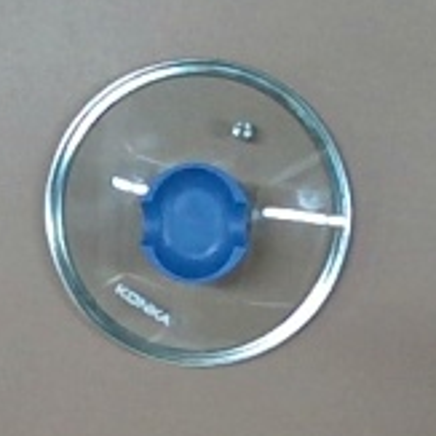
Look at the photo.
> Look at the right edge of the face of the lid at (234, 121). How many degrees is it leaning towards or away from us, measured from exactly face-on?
towards us by 1 deg
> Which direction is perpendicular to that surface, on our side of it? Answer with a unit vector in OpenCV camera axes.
[-0.03, 0.06, -1.00]
